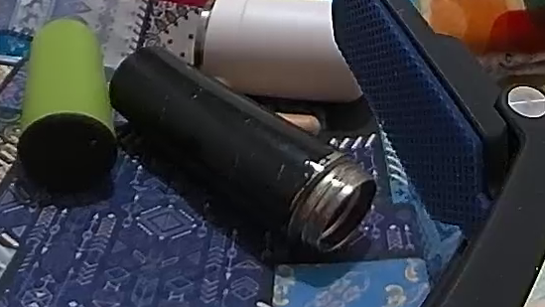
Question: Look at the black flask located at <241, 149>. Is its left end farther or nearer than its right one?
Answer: Farther.

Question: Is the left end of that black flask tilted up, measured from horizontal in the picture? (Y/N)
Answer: Y

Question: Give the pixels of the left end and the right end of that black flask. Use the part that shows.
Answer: <121, 63> and <363, 228>

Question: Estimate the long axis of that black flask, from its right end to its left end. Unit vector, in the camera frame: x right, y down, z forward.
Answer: (-0.71, -0.50, 0.50)

